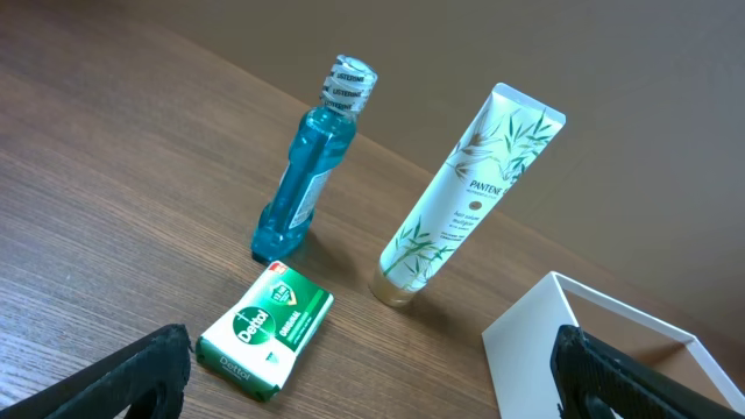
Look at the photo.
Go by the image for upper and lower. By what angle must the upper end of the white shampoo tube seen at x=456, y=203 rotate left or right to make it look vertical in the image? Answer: turn it left by 37 degrees
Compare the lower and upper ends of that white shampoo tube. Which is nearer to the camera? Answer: upper
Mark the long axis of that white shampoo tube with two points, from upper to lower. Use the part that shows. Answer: x=537, y=97 and x=382, y=300
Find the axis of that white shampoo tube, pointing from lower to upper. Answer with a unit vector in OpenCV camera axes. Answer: x=0.49, y=-0.76, z=-0.43
